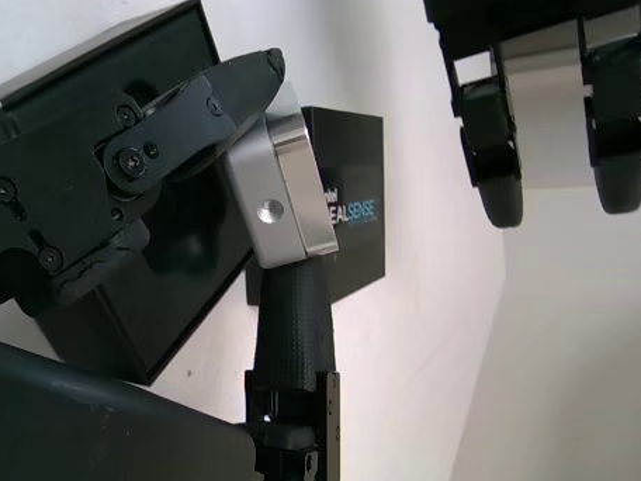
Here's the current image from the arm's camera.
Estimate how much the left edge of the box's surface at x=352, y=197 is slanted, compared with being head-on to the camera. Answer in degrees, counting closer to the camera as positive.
68
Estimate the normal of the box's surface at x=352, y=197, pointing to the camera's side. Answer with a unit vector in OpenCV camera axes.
(0.90, 0.02, -0.43)
